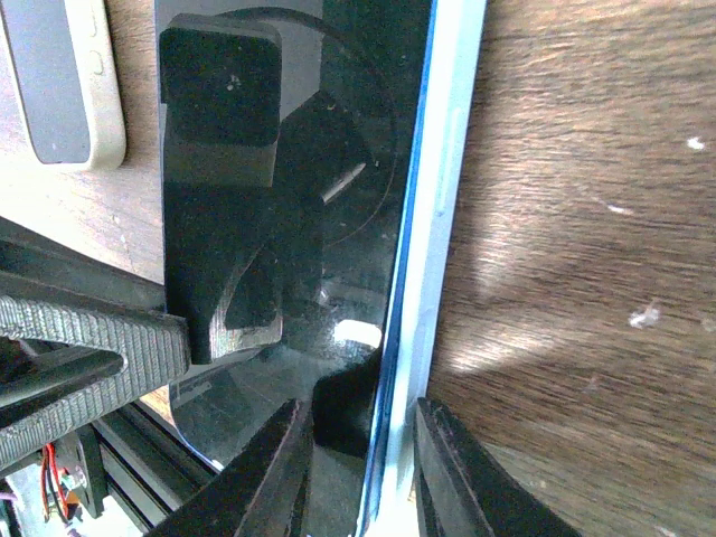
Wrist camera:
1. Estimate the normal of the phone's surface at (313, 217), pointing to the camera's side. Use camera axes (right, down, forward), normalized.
(-0.48, 0.24, -0.84)
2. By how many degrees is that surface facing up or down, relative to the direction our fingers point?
9 deg up
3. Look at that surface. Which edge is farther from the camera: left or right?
Left
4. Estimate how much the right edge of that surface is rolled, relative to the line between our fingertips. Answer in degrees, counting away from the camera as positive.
-28
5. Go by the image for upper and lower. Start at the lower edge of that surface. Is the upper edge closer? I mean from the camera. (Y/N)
Y
